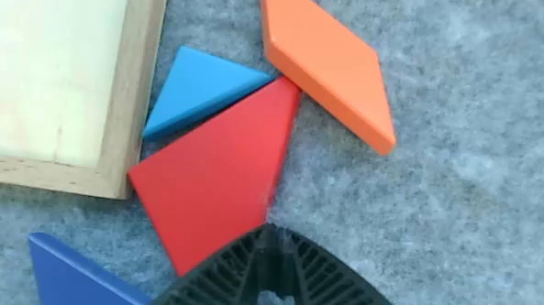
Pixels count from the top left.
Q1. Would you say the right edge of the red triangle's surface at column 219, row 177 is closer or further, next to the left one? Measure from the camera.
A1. closer

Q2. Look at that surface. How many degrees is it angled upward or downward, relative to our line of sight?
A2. 6° up

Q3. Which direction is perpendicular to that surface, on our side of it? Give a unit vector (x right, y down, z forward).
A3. (-0.17, -0.15, -0.97)

